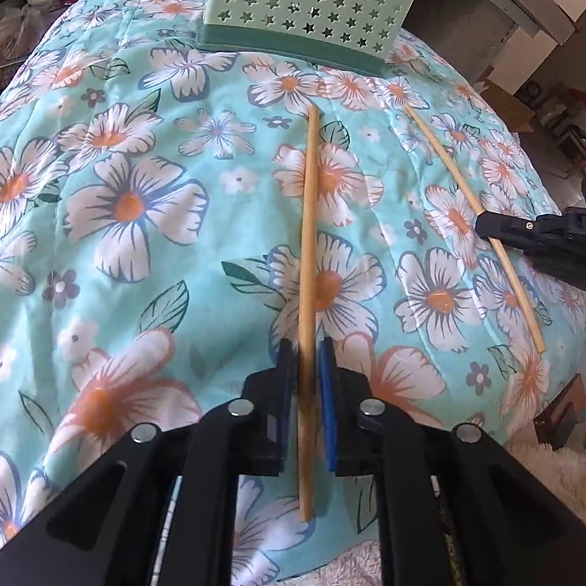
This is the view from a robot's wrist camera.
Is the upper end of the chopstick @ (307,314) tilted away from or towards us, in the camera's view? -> Away from us.
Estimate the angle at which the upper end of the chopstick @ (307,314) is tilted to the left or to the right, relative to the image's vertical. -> To the right by 1°.
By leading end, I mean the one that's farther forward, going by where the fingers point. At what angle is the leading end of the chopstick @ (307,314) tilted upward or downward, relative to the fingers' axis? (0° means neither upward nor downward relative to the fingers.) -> Upward by 46°.
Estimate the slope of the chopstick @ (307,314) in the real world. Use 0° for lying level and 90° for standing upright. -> 0°.
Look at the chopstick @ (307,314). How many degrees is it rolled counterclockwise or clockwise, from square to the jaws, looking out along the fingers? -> Clockwise by 1°.
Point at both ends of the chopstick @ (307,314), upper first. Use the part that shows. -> (311,105) and (303,521)
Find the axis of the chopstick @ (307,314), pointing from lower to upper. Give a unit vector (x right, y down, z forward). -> (0.04, -0.91, 0.42)
